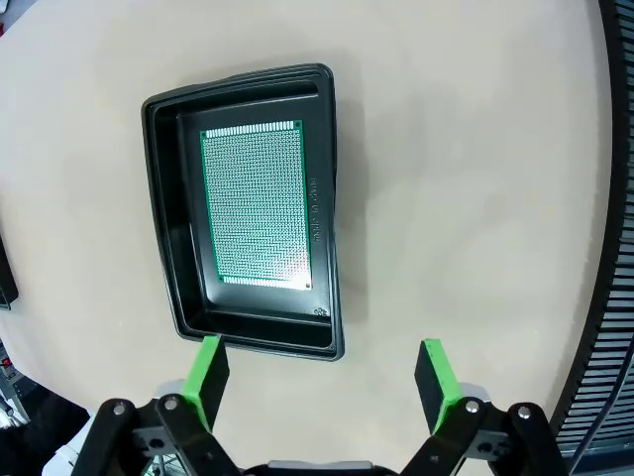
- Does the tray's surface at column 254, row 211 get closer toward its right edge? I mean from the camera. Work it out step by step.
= Normal (right, down, forward): x=-0.27, y=0.28, z=-0.92
Result: Yes
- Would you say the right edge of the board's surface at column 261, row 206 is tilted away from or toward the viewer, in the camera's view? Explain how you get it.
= Normal (right, down, forward): x=-0.27, y=0.28, z=-0.92
Result: Toward
